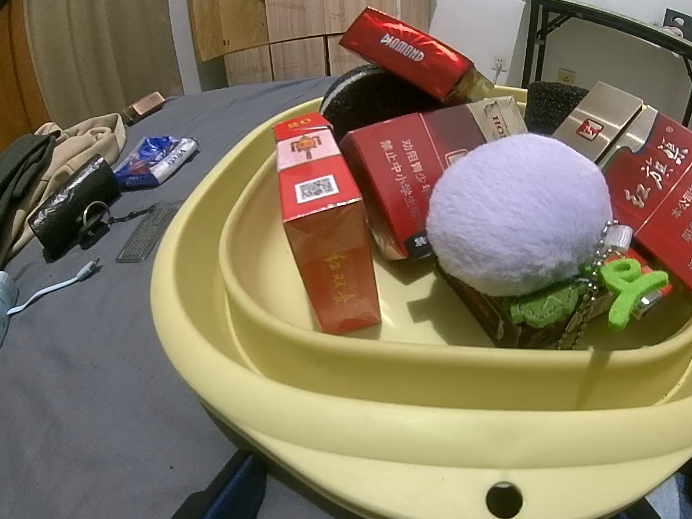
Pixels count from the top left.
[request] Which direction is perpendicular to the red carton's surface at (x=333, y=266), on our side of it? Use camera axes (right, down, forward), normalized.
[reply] x=0.20, y=0.57, z=-0.80
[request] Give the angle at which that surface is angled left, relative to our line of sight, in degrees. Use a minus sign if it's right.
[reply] -13
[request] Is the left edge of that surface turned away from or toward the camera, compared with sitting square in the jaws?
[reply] toward
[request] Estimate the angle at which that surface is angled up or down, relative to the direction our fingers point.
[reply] 38° down
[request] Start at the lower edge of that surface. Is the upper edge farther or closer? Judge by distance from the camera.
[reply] closer
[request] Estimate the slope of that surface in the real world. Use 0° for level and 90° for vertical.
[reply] 84°
